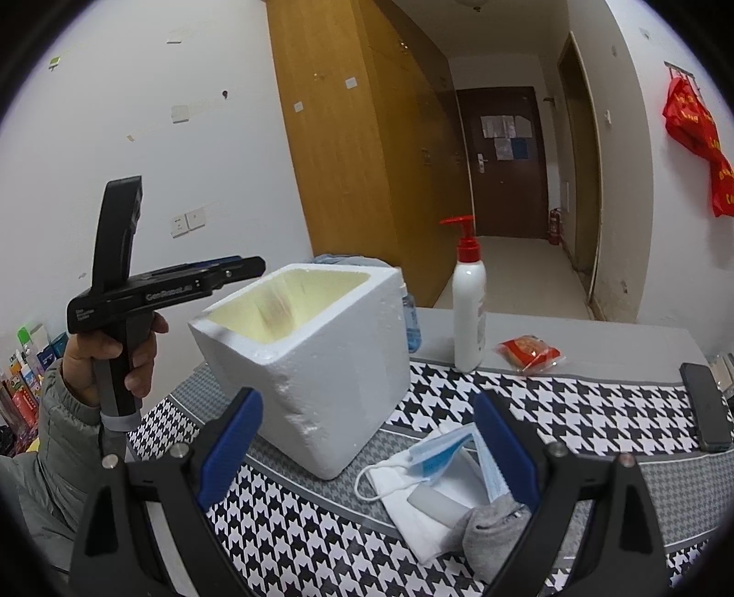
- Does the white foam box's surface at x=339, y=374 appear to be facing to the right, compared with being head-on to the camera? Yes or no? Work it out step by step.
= Normal (right, down, forward): (0.80, 0.10, -0.59)
Result: Yes.
